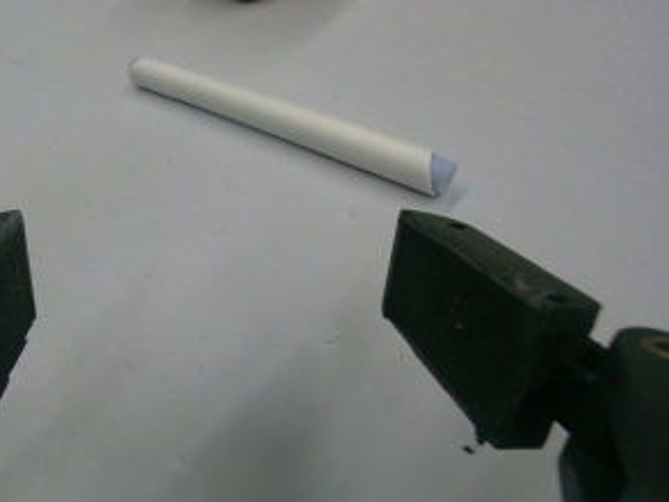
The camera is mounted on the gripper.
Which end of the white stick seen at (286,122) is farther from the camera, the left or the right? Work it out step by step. Ends: right (452,180); left (129,67)
Axis, left to right (right, down, forward): x=0.84, y=0.43, z=-0.33
Result: left
